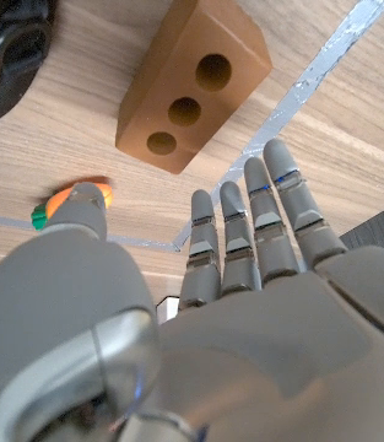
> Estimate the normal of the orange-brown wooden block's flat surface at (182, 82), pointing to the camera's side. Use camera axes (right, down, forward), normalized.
(0.02, 0.85, -0.53)
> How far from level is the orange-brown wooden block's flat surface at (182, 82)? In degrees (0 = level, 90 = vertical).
2 deg.
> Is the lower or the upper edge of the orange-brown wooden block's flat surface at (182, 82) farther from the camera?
Lower.
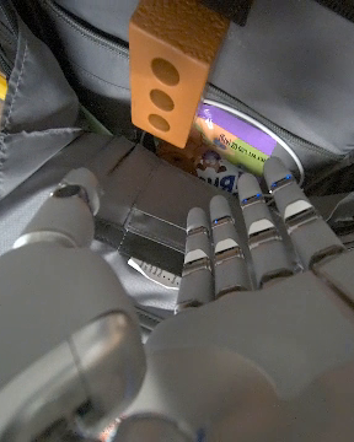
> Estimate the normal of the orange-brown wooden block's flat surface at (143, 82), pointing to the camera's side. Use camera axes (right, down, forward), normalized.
(-0.37, 0.89, -0.27)
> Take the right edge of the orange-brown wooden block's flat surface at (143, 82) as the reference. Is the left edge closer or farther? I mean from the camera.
Farther.
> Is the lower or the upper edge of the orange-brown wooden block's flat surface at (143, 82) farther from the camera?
Lower.
